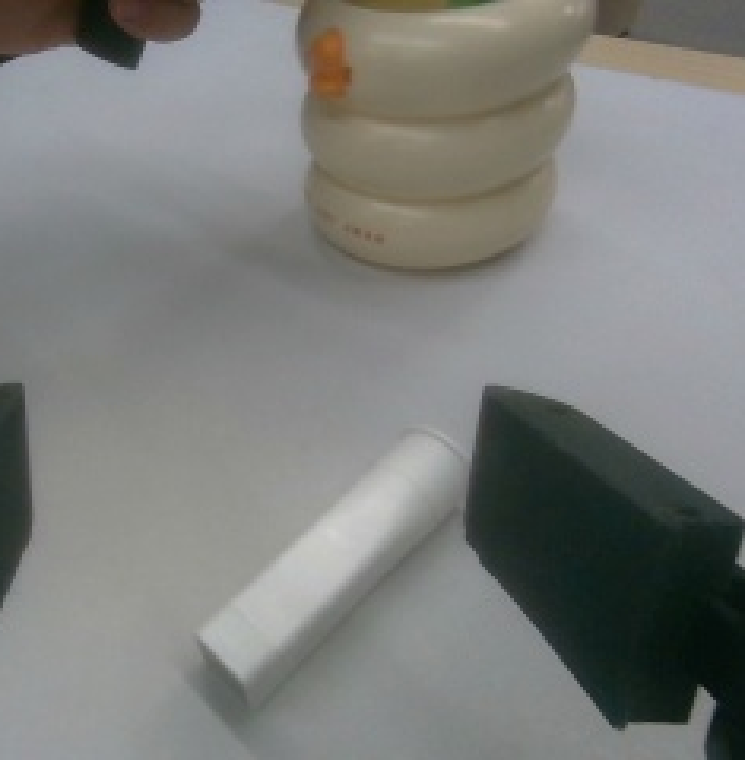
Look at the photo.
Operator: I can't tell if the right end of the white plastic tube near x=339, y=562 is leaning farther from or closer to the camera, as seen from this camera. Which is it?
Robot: Farther from the camera.
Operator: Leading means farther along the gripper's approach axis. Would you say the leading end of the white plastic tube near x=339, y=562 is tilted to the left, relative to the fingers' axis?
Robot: No.
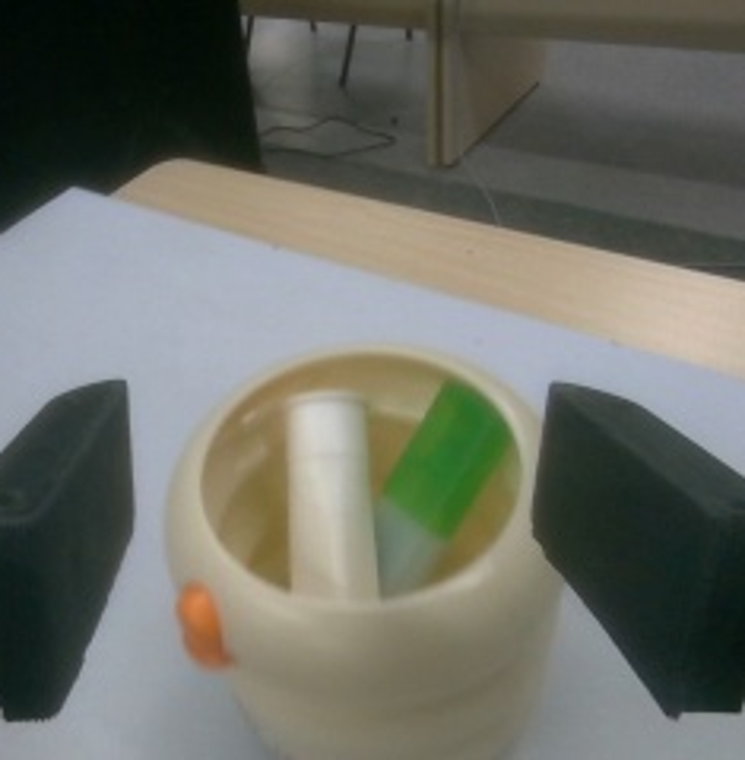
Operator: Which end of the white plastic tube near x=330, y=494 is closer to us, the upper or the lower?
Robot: The lower end.
